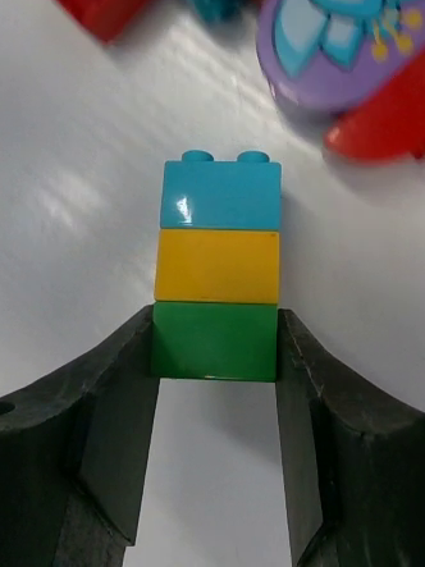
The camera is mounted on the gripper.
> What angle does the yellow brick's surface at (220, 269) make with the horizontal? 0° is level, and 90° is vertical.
16°.
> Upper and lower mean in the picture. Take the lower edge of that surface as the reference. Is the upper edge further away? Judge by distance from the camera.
Yep.
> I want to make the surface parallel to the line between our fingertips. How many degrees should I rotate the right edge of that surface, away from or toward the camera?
Turn it away from the camera by 2°.
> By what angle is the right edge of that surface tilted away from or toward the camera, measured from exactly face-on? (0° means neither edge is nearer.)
Toward by 4°.
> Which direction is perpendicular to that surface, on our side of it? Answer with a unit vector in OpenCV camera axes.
(-0.09, -0.12, -0.99)
